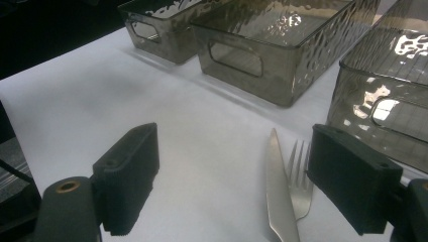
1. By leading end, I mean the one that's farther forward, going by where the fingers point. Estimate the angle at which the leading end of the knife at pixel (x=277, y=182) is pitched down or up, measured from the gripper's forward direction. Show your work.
Ends: upper (x=271, y=129); lower (x=284, y=241)
Axis, lower to upper (right, down, forward): [0.13, -0.61, 0.78]
Fingers: [-0.01, -0.31, 0.95]
Result: 20 degrees up
